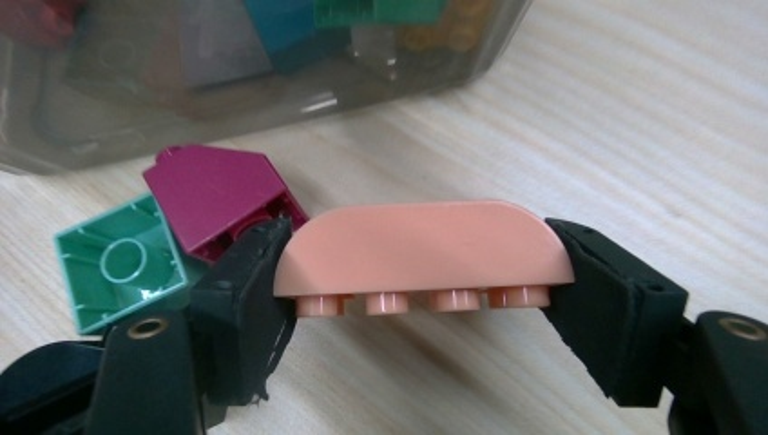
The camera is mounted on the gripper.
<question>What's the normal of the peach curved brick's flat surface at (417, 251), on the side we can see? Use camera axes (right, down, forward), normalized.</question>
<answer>[-0.03, -0.20, -0.98]</answer>
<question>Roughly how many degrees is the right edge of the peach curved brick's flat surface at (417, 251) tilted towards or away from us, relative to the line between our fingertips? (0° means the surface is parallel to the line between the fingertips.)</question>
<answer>towards by 2 degrees</answer>
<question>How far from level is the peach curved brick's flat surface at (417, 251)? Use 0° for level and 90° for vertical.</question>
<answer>6 degrees</answer>
